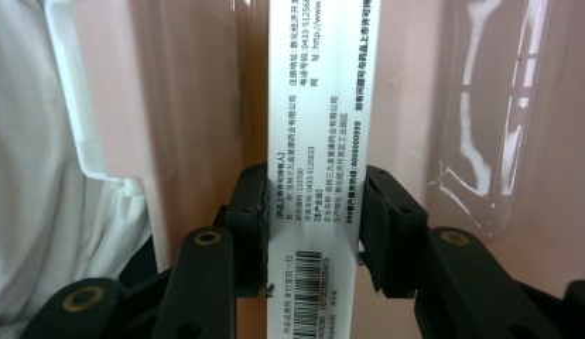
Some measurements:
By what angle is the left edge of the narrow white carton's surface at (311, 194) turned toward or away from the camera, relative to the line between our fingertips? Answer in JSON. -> {"direction": "away", "degrees": 3}
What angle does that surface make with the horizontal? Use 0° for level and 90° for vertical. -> 2 degrees
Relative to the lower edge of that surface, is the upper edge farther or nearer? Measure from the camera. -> nearer
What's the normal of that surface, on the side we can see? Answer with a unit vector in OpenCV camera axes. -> [-0.03, 0.28, -0.96]
